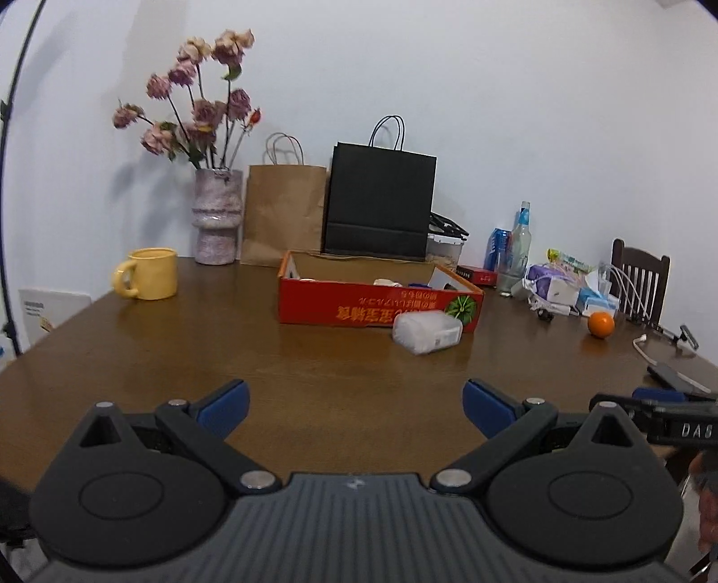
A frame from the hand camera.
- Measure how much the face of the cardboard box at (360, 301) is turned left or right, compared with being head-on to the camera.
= 9 degrees right
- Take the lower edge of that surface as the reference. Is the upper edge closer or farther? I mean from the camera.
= Closer
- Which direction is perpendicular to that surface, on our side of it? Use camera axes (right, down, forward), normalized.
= [0.15, 0.32, -0.94]
